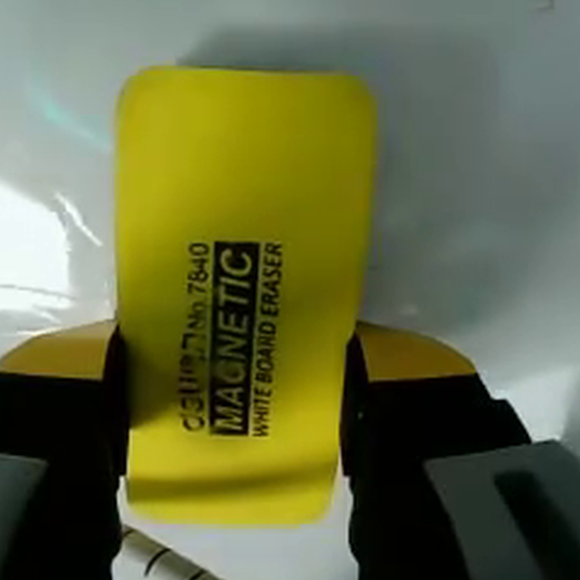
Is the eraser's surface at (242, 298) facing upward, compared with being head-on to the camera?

No.

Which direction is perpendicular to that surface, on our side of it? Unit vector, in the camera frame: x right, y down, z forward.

(0.11, 0.30, -0.95)

